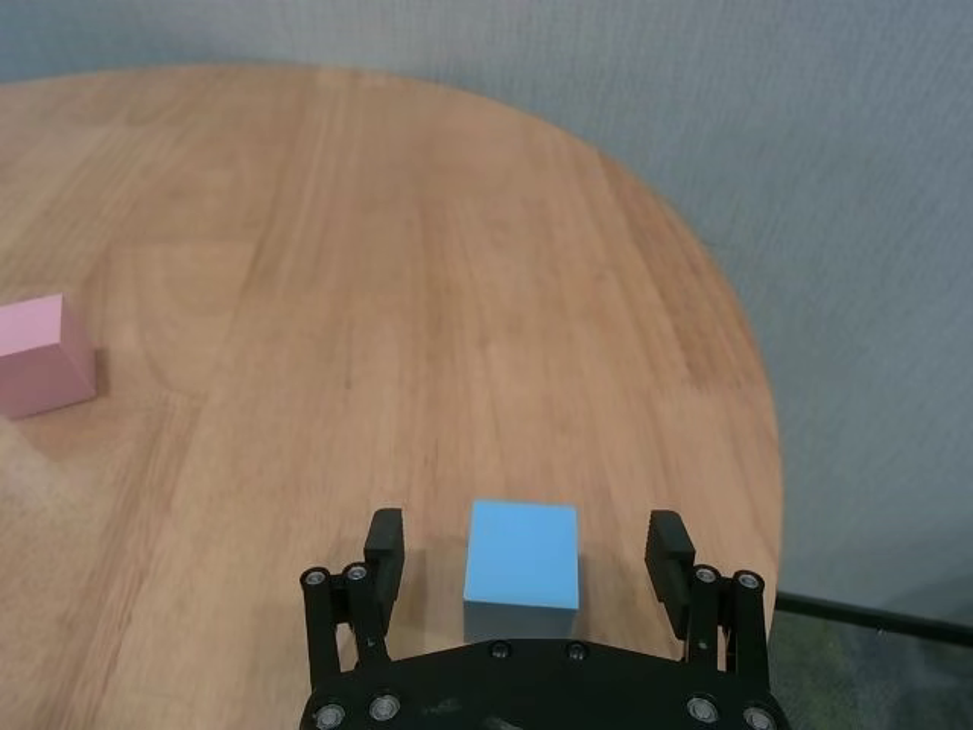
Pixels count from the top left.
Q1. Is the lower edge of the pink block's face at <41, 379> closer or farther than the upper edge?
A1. farther

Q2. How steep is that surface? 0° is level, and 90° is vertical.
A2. 89°

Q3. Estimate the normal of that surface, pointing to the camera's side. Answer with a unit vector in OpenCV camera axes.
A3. (0.45, 0.66, -0.60)

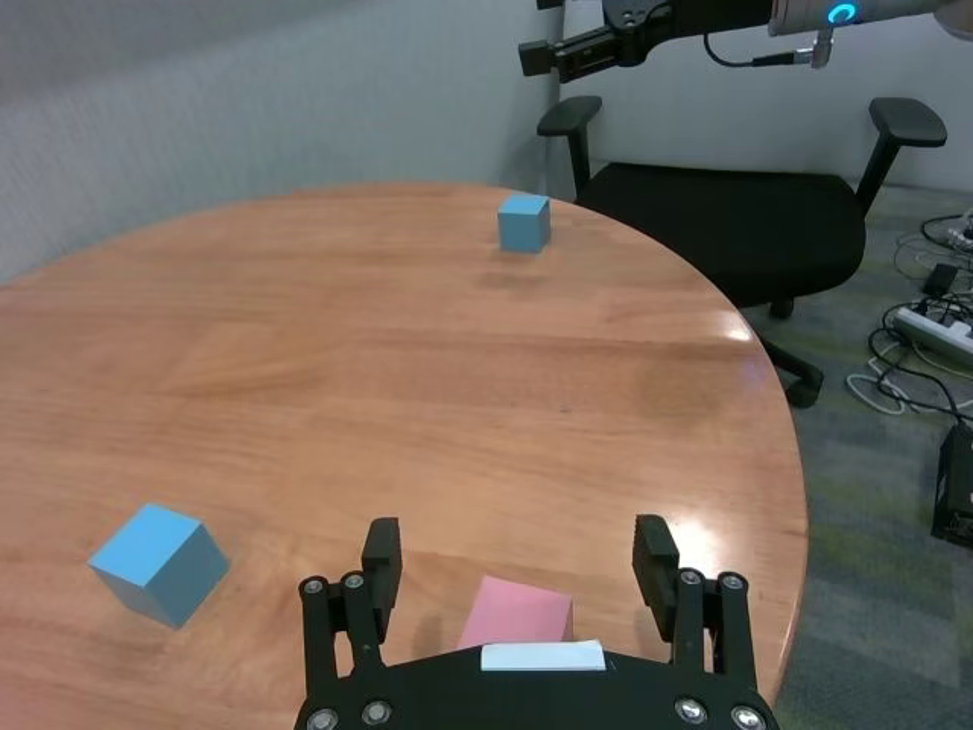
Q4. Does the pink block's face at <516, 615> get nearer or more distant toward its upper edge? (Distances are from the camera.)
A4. more distant

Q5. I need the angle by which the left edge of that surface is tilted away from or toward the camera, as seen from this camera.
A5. away by 5°

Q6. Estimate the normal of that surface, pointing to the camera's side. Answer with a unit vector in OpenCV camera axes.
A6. (-0.12, -0.80, -0.59)

